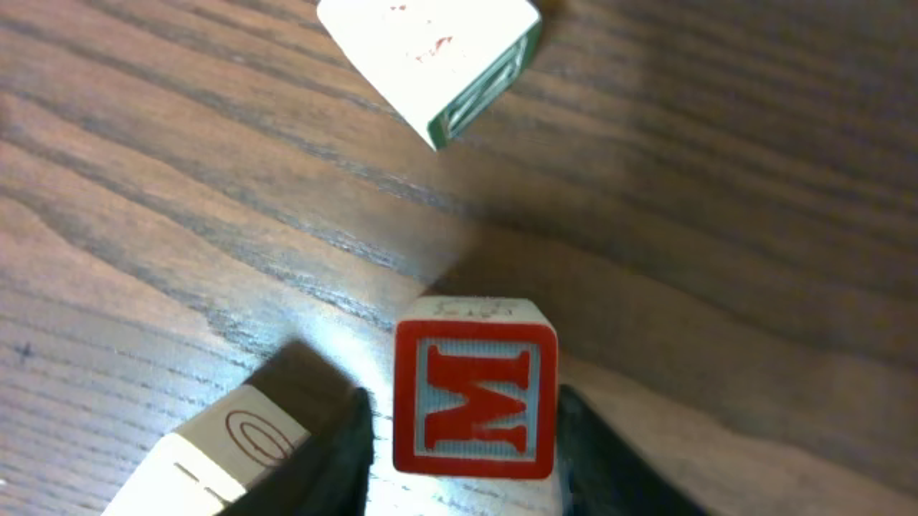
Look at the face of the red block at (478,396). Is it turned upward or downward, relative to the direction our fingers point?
upward

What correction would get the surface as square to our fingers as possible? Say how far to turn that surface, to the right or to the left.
turn it to the right by 2°

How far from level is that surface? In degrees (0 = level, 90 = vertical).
1°

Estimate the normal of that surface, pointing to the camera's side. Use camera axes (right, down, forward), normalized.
(-0.03, 0.04, -1.00)

